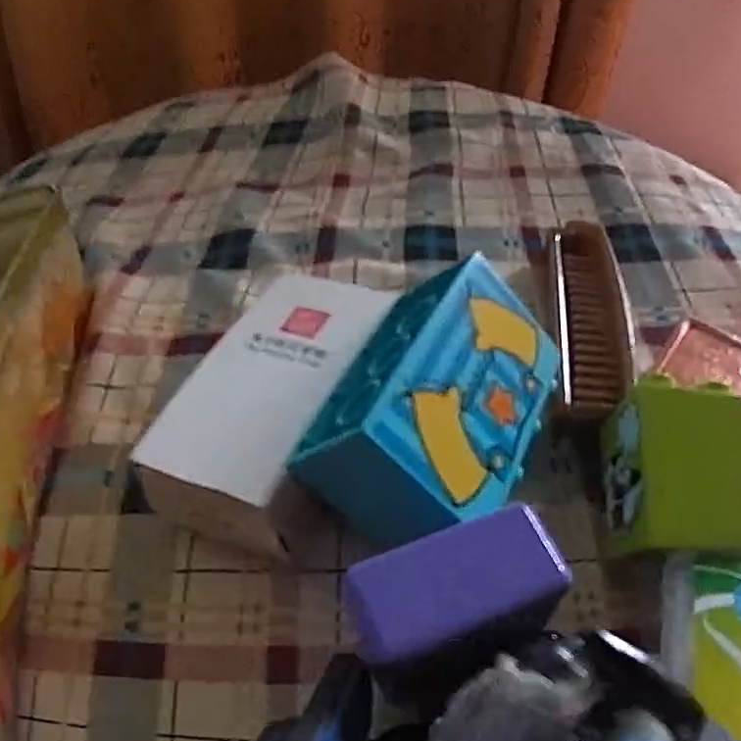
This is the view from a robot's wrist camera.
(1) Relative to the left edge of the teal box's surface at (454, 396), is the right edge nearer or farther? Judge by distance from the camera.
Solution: Farther
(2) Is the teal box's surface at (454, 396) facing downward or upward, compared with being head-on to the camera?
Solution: Up
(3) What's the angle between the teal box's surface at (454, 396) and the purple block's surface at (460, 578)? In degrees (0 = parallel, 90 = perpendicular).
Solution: 36°
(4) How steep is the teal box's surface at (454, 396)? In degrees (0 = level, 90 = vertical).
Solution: 40°
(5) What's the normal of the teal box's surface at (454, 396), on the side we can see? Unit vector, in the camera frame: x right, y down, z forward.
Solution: (0.51, -0.35, -0.78)
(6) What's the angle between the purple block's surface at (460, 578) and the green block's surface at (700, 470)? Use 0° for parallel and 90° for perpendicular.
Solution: 16°
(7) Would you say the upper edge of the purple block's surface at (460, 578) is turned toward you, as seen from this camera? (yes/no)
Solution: No
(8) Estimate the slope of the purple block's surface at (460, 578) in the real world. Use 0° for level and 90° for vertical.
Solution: 5°
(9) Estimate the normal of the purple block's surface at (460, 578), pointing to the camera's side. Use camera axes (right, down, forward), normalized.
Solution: (-0.02, -0.66, -0.75)
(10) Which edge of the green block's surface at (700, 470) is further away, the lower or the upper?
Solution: Upper
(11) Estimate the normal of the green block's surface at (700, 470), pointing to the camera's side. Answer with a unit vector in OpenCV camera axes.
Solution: (-0.10, -0.43, -0.90)
